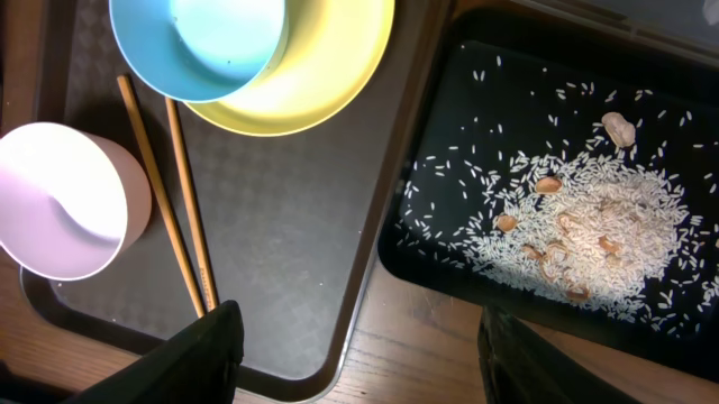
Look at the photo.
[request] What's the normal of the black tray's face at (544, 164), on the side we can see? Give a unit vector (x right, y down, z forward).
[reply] [-0.11, 0.17, -0.98]
